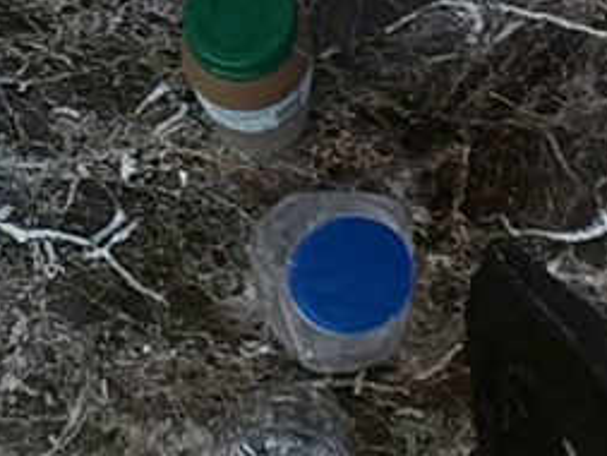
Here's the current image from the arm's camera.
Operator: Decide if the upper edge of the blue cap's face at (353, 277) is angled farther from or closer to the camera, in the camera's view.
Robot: Closer to the camera.
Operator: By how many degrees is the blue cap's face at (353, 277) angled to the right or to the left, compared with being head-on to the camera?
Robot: To the left by 5 deg.
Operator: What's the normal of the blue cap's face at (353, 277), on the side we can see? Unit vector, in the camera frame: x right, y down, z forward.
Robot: x=-0.14, y=0.22, z=-0.97
